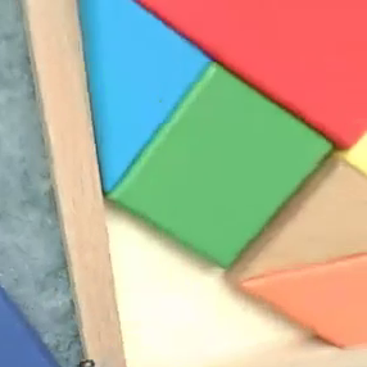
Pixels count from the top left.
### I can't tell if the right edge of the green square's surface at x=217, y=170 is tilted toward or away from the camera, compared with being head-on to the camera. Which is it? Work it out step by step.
Normal (right, down, forward): [0.31, 0.19, -0.93]
Result: away

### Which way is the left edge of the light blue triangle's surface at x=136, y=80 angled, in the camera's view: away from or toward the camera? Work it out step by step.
Normal (right, down, forward): [0.30, 0.19, -0.94]
Result: toward

